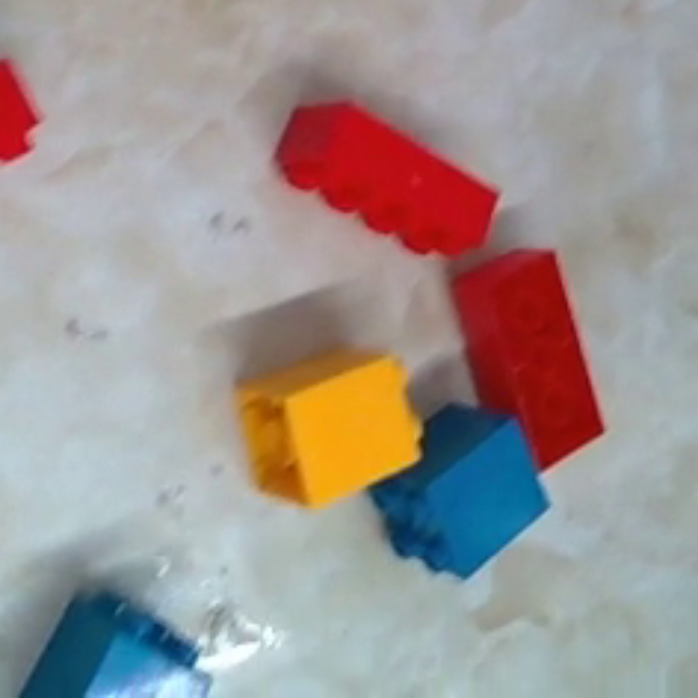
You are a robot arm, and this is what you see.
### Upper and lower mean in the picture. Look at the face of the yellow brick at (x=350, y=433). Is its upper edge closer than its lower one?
yes

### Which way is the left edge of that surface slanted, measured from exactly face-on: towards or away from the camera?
towards

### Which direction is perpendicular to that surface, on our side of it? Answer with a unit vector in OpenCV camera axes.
[0.52, 0.08, -0.85]

